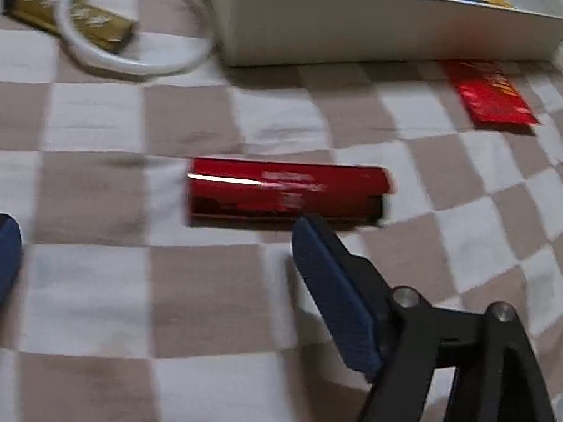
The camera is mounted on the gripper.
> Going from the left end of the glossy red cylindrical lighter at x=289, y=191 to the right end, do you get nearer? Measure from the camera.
No
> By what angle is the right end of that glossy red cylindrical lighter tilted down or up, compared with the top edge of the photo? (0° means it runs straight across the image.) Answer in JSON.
{"direction": "down", "degrees": 2}
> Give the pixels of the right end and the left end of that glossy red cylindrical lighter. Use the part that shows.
x=391, y=193 and x=187, y=186
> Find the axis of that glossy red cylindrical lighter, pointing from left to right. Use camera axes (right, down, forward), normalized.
[0.96, 0.04, 0.29]
